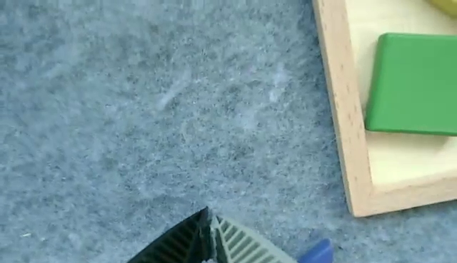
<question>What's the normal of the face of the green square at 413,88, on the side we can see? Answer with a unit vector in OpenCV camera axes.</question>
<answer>(-0.09, 0.07, -0.99)</answer>
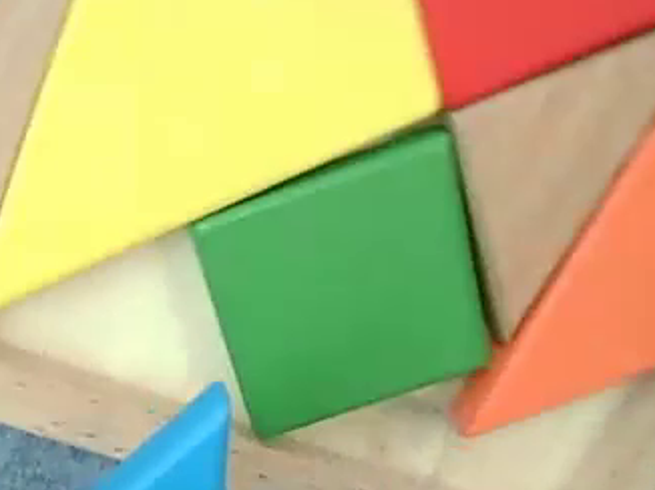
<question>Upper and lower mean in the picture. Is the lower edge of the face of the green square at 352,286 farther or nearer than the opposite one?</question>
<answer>Farther</answer>
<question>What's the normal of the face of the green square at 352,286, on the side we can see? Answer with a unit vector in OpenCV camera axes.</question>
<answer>(0.20, 0.27, -0.94)</answer>
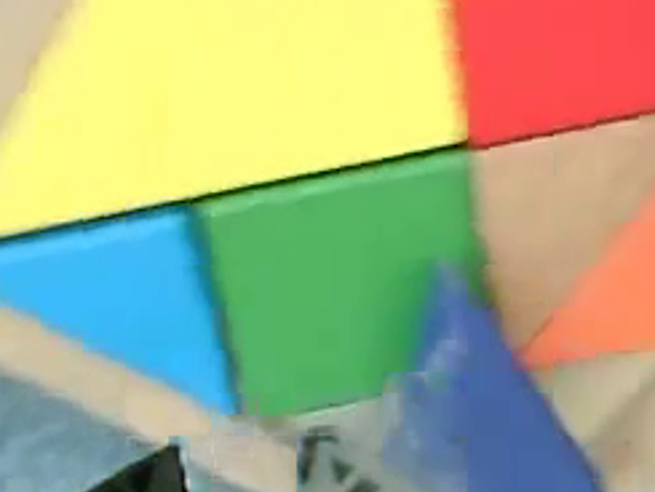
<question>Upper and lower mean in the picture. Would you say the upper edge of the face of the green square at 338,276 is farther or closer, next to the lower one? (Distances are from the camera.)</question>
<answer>Closer</answer>
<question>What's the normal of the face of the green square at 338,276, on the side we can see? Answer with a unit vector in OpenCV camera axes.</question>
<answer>(0.08, 0.46, -0.88)</answer>
